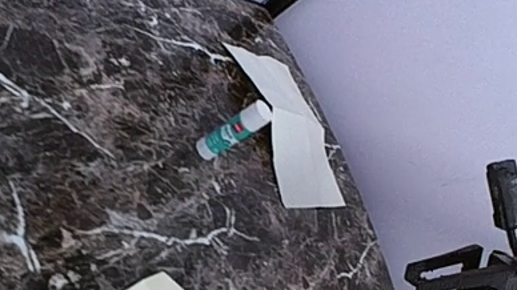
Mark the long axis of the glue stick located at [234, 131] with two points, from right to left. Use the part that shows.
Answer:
[269, 107] and [199, 154]
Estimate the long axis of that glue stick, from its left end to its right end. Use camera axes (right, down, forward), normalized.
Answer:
(0.76, -0.46, -0.46)
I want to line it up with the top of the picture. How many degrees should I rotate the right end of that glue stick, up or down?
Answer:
Turn it down by 34 degrees
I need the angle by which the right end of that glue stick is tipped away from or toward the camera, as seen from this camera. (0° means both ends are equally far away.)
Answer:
Toward the camera by 30 degrees
